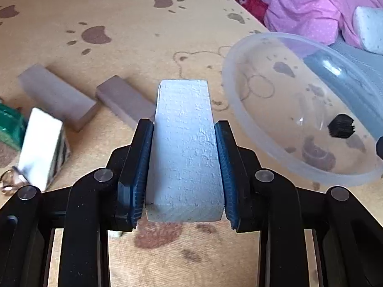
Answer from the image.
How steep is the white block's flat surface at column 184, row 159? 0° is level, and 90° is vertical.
11°
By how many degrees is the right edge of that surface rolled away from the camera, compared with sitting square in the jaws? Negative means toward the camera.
1
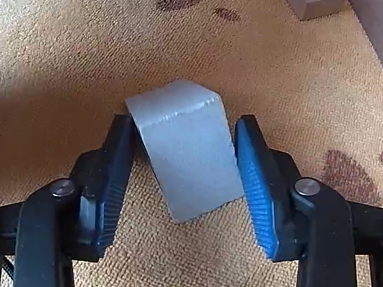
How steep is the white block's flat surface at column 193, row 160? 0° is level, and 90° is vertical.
43°
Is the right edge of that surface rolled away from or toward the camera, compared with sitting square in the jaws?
away
